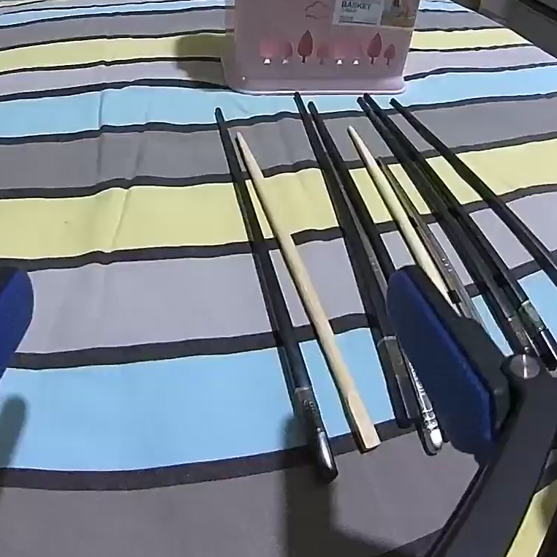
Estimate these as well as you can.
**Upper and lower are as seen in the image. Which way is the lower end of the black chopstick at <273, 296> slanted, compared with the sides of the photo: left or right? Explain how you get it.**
Ends: lower <326, 481>; upper <216, 108>
Result: right

